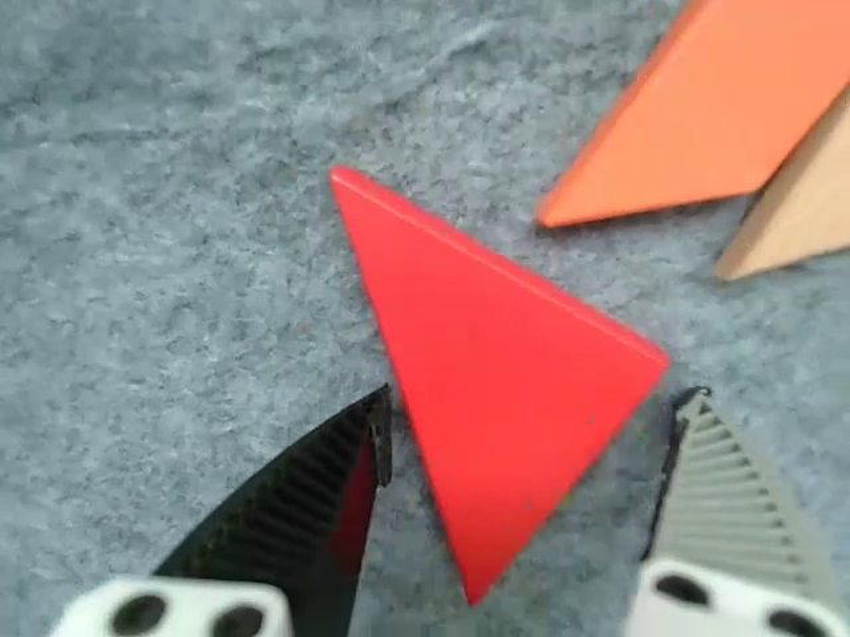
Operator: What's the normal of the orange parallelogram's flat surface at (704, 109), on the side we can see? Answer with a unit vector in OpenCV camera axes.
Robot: x=-0.05, y=0.34, z=-0.94
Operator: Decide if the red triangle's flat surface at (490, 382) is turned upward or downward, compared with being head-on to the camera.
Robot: downward
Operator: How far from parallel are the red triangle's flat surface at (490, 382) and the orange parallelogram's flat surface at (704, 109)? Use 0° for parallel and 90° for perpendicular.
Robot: 3 degrees
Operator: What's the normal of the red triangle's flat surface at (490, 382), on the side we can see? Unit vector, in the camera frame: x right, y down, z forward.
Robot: x=-0.10, y=0.36, z=-0.93
